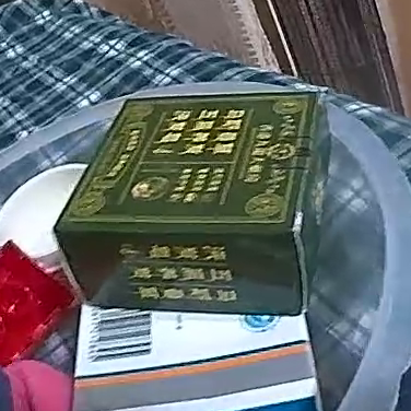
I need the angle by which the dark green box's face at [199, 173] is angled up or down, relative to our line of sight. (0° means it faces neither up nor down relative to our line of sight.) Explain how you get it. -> Normal (right, down, forward): [-0.18, -0.76, -0.63]
Result: 53° up
